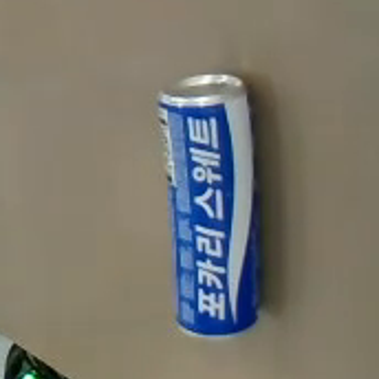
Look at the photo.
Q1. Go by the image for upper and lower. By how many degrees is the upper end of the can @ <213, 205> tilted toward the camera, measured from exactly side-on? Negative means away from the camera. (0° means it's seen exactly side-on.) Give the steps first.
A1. Ends: upper <194, 76>; lower <221, 336>
Axis, lower to upper (right, down, forward): [-0.12, -0.94, -0.32]
Result: 20

